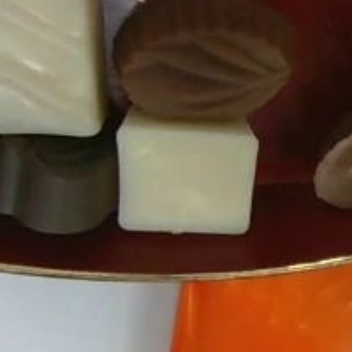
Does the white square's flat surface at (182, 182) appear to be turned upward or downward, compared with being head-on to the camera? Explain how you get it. Normal (right, down, forward): (0.00, 0.54, -0.84)
Result: down
